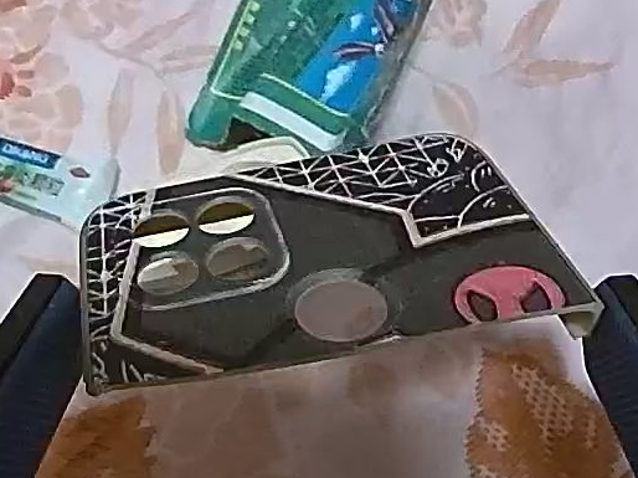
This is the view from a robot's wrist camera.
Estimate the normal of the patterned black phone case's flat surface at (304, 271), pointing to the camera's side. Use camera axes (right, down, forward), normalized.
(-0.11, -0.68, -0.72)
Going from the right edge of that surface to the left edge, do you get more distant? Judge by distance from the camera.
yes
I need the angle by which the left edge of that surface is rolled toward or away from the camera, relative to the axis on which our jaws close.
away from the camera by 6°
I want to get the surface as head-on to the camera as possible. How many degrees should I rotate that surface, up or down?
turn it down by 41°
